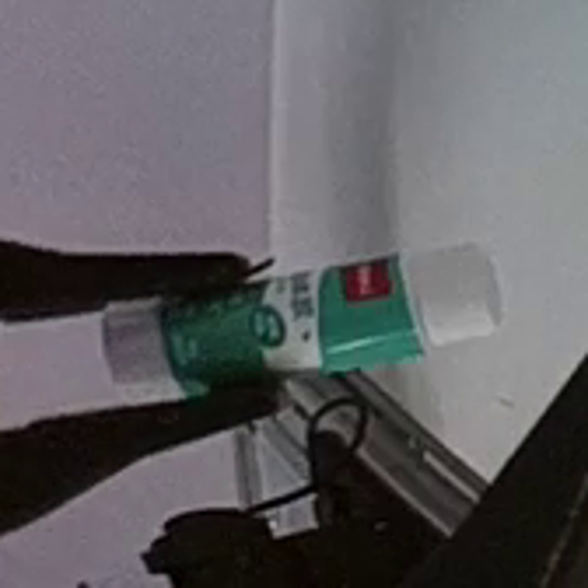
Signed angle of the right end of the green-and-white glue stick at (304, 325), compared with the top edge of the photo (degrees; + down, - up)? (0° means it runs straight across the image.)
-11

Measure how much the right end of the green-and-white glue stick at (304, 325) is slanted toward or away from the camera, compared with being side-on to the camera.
10 degrees toward the camera

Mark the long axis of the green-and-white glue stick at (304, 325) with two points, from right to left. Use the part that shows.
(498, 283) and (107, 360)

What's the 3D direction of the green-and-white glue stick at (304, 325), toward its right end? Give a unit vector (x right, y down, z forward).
x=0.96, y=-0.22, z=-0.17

